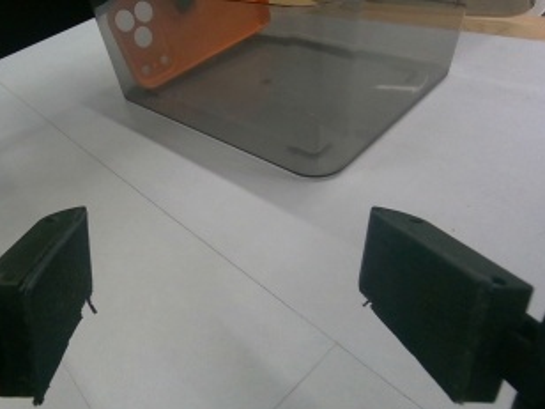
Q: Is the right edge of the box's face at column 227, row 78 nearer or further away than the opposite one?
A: Nearer.
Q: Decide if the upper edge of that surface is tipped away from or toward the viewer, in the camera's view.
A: Toward the viewer.
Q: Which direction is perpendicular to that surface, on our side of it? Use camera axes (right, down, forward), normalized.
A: (-0.61, 0.60, -0.51)
